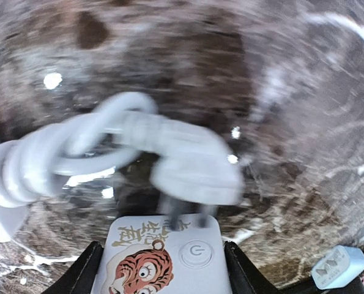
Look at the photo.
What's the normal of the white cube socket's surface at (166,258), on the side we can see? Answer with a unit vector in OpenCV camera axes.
x=0.03, y=-0.77, z=-0.64

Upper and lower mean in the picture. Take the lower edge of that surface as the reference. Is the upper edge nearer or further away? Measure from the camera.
further away

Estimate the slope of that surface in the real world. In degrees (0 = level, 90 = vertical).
76°

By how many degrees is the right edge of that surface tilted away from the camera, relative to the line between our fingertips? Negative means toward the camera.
-1

